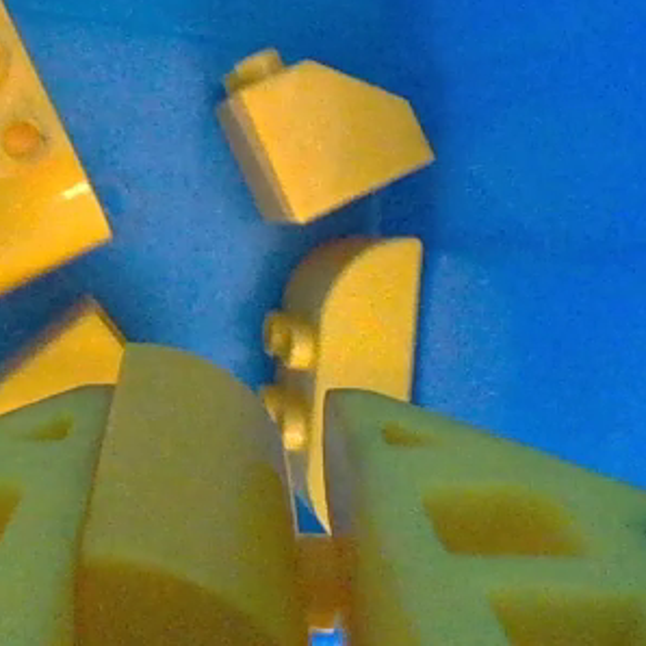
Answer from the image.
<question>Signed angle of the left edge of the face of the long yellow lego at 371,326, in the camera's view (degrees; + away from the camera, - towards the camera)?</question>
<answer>-17</answer>
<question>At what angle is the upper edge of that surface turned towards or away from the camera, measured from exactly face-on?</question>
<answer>towards by 5°</answer>
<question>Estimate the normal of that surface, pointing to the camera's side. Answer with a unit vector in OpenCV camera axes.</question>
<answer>x=0.24, y=0.09, z=-0.97</answer>
